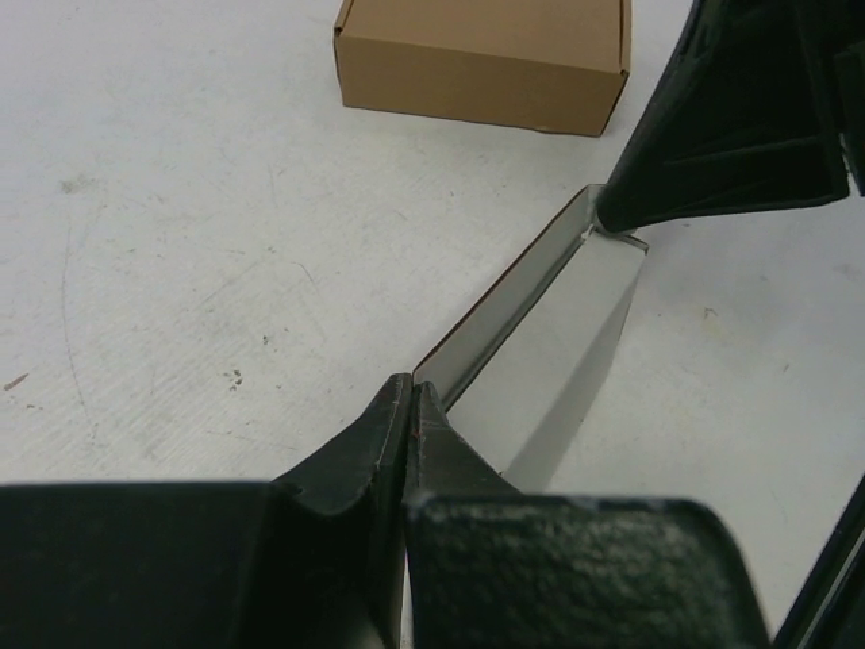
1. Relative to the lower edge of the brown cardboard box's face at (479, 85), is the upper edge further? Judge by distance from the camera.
No.
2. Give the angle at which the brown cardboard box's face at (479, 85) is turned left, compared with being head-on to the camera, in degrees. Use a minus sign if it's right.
6
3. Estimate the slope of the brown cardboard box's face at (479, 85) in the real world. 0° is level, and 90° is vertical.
87°.
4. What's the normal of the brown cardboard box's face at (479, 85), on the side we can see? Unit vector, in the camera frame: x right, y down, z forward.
x=-0.15, y=0.85, z=-0.50
